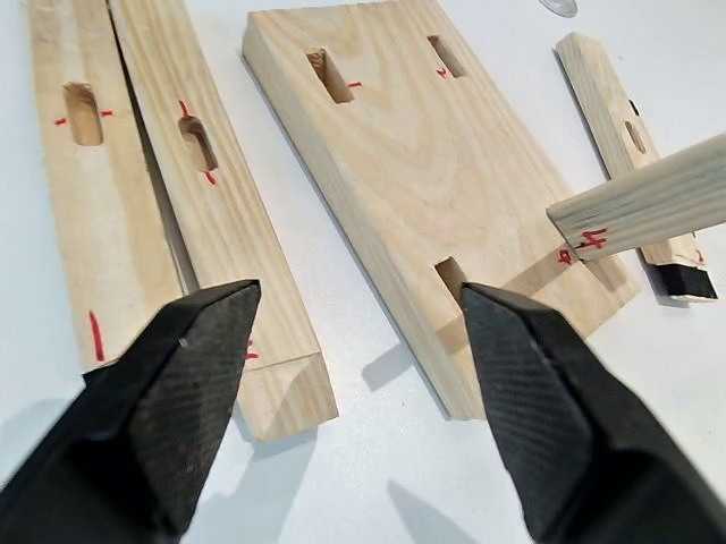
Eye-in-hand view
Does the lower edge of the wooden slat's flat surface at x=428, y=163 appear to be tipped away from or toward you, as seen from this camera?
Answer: toward me
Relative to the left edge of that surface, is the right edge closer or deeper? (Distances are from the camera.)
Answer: deeper
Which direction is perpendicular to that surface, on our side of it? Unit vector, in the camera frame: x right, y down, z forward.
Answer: x=0.29, y=-0.35, z=-0.89
